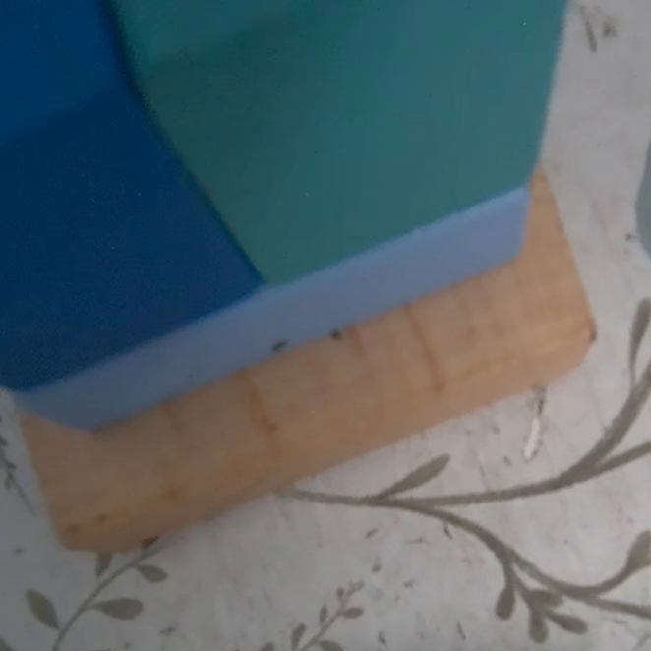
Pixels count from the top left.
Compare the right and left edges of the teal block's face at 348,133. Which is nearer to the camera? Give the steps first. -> Normal (right, down, forward): (0.29, 0.87, -0.40)
Result: The left edge.
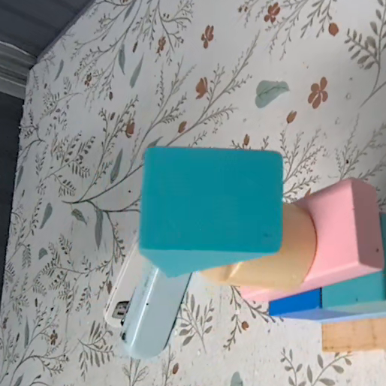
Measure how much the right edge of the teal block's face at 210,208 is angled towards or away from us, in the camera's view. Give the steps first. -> Normal (right, down, forward): (-0.19, -0.20, -0.96)
Result: 9 degrees towards us.
